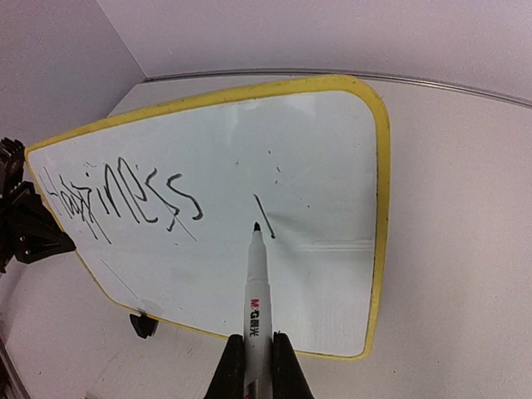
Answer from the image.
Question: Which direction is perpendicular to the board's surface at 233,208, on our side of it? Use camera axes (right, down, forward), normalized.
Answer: x=-0.31, y=0.54, z=-0.78

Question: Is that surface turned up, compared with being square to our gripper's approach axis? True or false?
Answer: false

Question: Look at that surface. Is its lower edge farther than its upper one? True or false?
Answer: true

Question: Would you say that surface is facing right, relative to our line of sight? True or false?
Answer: false

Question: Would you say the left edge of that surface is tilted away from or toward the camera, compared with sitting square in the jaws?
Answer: away

